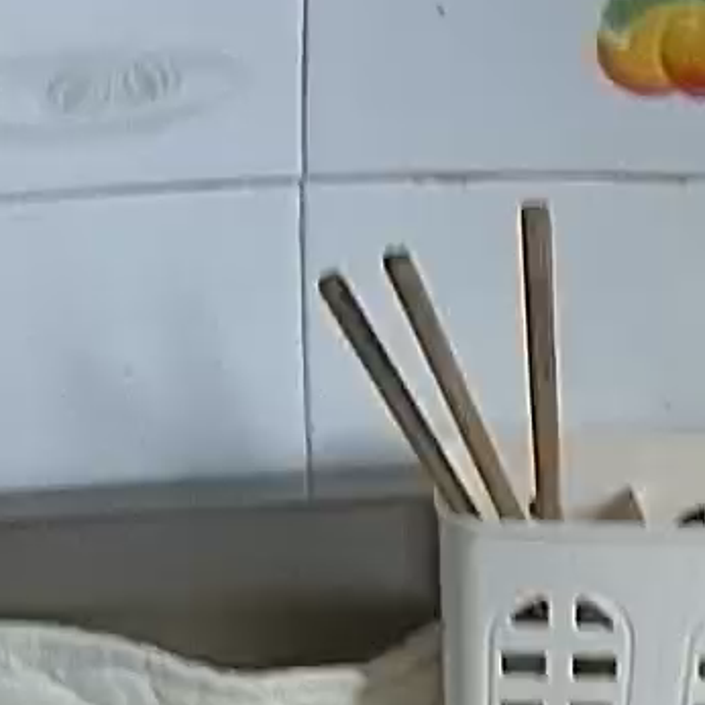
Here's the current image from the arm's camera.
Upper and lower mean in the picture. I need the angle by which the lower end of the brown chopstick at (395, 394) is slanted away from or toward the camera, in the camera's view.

38 degrees away from the camera

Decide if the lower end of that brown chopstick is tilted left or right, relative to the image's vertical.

right

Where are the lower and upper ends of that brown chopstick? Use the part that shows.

(466, 517) and (324, 272)

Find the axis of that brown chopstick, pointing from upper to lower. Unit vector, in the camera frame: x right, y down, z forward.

[0.42, 0.71, 0.57]

